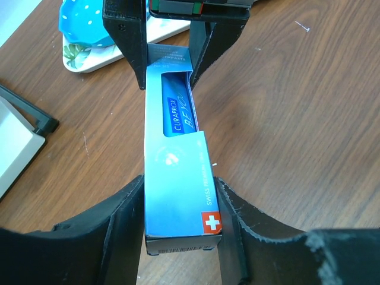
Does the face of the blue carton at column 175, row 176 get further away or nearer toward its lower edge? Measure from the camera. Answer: Nearer.
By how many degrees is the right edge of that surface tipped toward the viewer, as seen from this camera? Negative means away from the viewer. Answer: -3
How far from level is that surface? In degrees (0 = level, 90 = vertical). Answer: 28 degrees.
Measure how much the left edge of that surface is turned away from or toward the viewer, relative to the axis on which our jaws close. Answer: 6 degrees toward.
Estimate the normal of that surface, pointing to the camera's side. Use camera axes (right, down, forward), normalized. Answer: x=0.10, y=-0.57, z=-0.81
